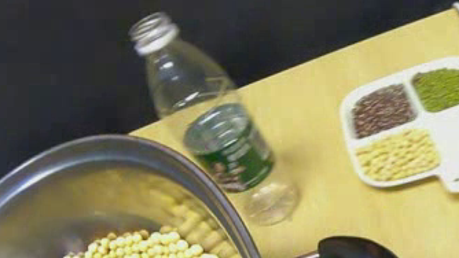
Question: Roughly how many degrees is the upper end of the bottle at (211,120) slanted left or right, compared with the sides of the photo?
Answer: 35° left

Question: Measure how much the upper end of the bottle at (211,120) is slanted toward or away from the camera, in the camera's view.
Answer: 25° toward

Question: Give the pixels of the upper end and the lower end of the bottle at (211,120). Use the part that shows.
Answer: (143,18) and (284,218)

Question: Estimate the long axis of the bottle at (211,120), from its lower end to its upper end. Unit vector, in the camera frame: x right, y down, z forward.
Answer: [-0.48, -0.77, -0.42]

